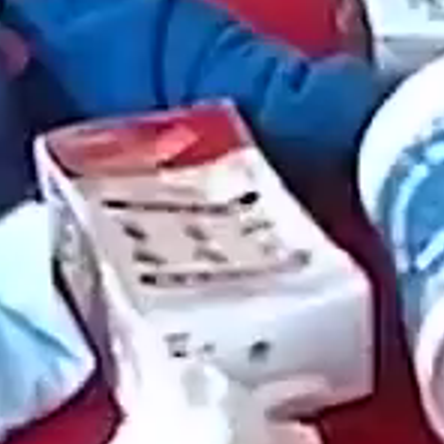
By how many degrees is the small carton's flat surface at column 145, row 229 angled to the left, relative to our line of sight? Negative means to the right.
2
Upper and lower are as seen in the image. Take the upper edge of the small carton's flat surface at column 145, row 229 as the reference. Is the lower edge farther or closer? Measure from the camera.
Closer
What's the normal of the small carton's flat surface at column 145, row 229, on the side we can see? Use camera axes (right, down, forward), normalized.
(0.01, -0.92, -0.40)
